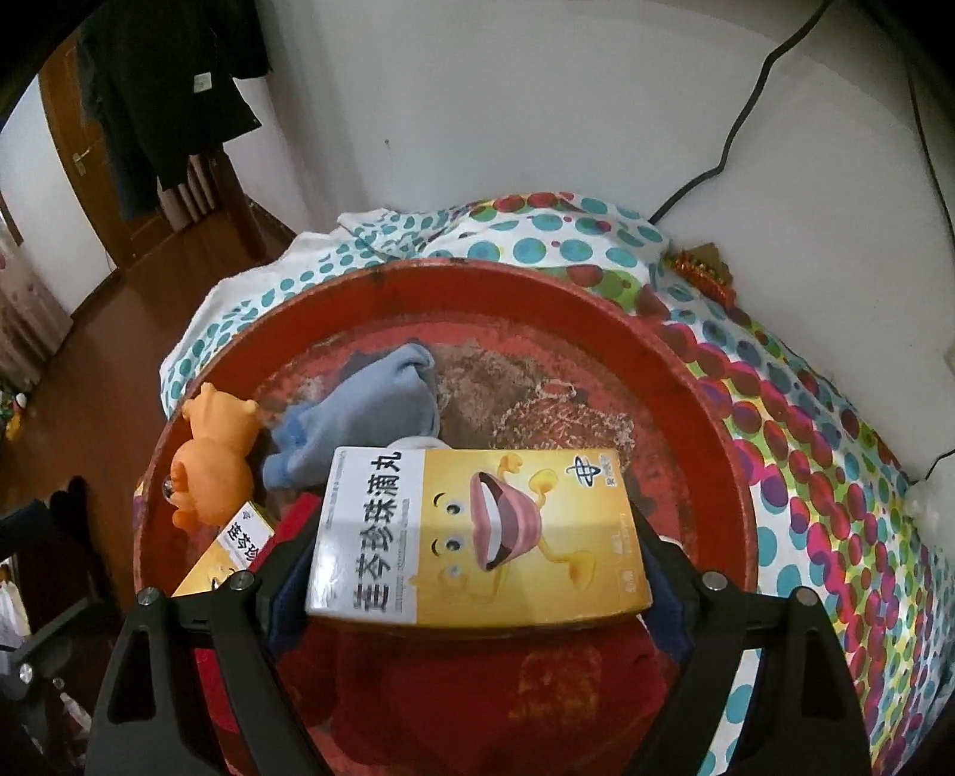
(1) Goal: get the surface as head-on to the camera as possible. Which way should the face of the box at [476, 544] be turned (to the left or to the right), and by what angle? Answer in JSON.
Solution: {"turn": "left", "degrees": 2}
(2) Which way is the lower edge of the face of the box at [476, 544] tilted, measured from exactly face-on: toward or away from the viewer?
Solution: toward
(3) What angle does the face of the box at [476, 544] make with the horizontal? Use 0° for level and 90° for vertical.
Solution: 13°
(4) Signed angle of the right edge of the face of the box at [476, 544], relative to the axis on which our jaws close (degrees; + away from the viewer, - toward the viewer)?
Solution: 2
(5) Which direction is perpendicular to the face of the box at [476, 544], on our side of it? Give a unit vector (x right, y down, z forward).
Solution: x=0.04, y=-0.70, z=-0.71
